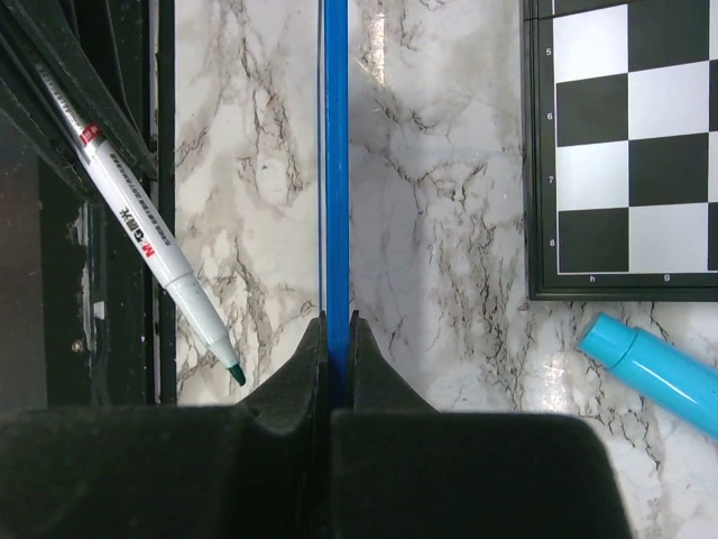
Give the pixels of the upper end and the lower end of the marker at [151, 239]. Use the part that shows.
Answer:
[36, 59] and [244, 383]
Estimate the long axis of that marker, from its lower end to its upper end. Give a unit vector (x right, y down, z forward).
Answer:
x=-0.52, y=-0.85, z=-0.07
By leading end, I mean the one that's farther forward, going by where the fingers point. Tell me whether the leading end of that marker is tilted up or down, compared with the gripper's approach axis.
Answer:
Up
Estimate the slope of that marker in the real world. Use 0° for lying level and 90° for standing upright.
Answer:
12°
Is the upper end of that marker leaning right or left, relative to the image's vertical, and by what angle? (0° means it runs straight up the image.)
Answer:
Left by 33°
